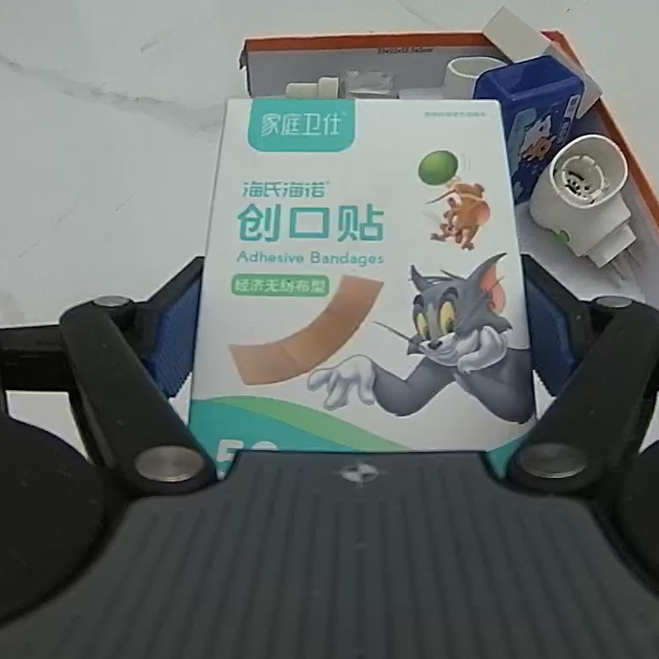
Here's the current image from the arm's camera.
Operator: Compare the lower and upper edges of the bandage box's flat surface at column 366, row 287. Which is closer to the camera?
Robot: The lower edge.
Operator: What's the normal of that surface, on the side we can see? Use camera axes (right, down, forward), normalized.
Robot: [-0.03, -0.30, -0.95]
